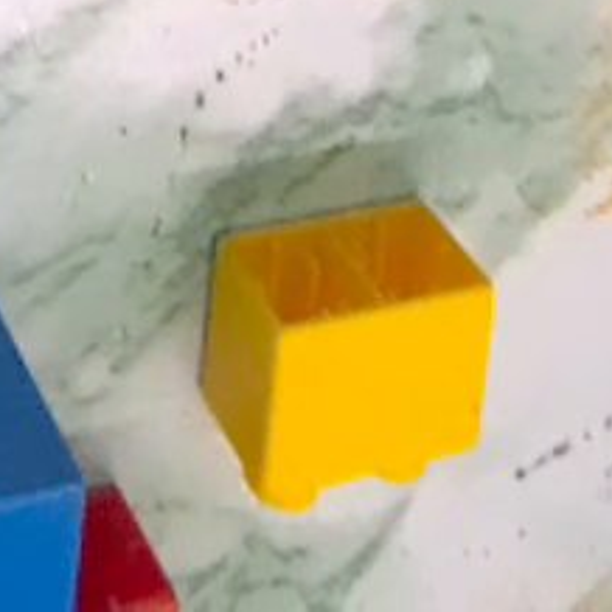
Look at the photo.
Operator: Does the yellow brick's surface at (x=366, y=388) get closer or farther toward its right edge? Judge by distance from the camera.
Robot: farther
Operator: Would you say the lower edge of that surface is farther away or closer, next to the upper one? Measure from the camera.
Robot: farther away
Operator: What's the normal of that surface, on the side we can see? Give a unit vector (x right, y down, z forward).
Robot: x=0.48, y=0.56, z=-0.67
